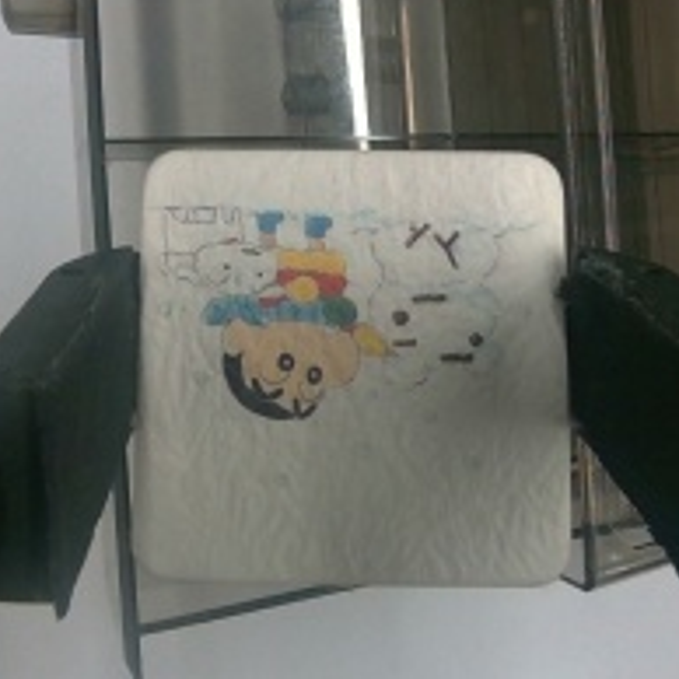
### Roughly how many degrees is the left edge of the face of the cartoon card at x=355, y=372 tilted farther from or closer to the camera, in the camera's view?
closer by 5°

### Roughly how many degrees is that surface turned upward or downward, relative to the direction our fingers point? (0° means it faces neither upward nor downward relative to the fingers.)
up by 24°

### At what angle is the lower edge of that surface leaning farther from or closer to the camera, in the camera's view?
farther by 3°

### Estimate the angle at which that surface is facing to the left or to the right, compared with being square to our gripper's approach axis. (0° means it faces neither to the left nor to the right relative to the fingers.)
left by 1°

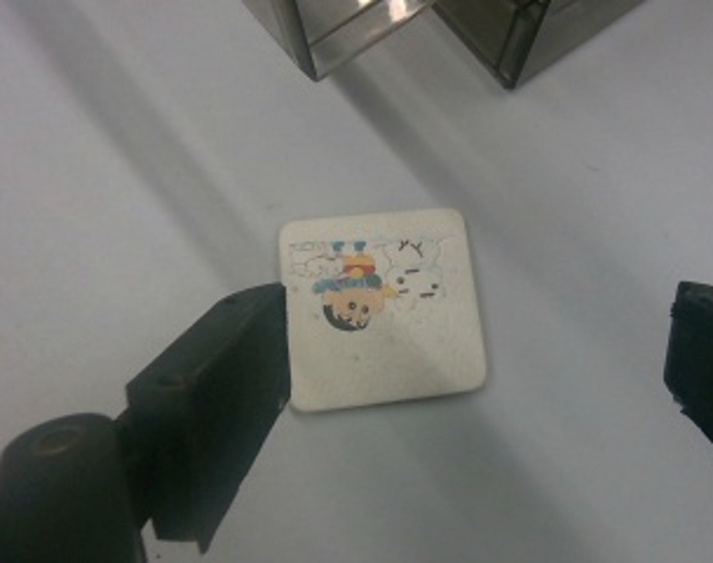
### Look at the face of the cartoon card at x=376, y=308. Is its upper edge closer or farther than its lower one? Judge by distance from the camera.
farther

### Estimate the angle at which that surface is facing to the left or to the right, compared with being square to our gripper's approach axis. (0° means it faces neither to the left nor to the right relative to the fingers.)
right by 6°

